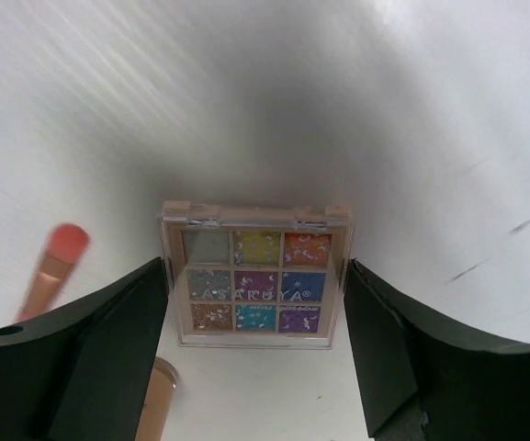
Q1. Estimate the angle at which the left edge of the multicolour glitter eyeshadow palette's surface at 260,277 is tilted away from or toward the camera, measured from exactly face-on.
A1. 1 degree away from the camera

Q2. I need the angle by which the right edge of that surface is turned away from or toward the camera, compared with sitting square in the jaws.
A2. 1 degree away from the camera

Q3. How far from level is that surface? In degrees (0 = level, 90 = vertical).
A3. 5 degrees

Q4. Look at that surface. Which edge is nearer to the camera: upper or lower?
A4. The upper edge

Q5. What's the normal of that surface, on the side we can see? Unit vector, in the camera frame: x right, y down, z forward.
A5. (-0.01, 0.47, -0.88)

